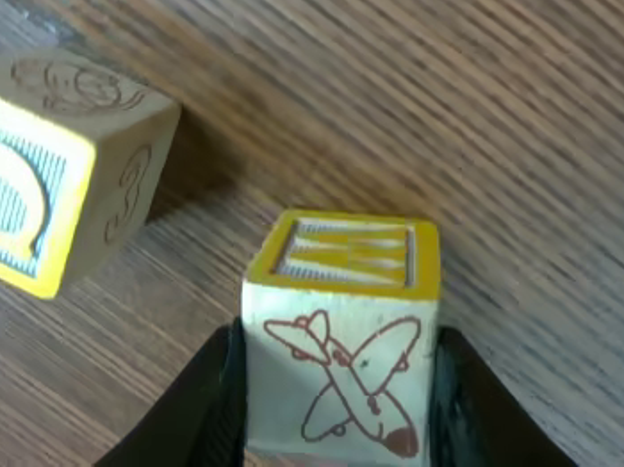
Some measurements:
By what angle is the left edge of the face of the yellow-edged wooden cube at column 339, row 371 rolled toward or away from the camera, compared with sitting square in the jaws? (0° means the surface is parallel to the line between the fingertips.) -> 6° away
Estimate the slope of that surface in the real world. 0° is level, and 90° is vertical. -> 6°
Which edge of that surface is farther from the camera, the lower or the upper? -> lower
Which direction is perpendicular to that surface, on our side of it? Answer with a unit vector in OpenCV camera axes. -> [-0.16, 0.32, -0.93]
